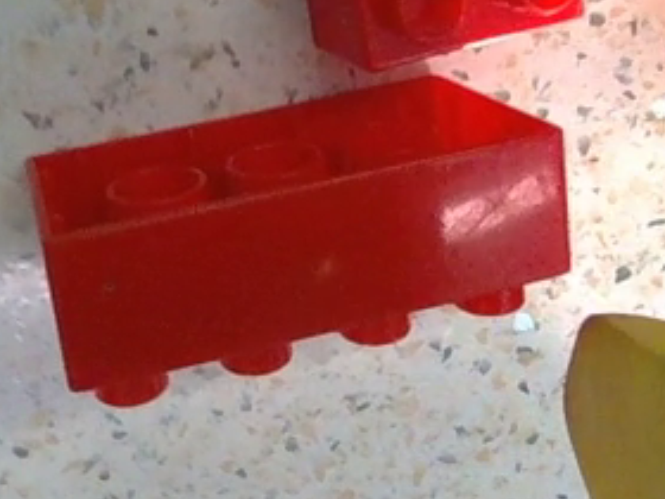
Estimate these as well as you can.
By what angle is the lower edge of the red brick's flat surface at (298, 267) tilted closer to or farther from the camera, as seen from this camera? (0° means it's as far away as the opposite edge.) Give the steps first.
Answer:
Normal (right, down, forward): [0.33, 0.39, -0.86]
Result: 25 degrees farther
